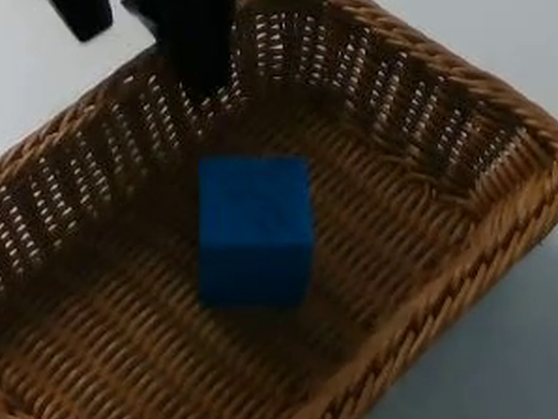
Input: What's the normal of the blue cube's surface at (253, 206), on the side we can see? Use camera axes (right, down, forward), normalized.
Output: (0.09, -0.59, -0.80)
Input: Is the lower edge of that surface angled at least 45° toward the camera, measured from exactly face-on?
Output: no
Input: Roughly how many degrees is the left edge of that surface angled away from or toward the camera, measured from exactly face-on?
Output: 5° toward
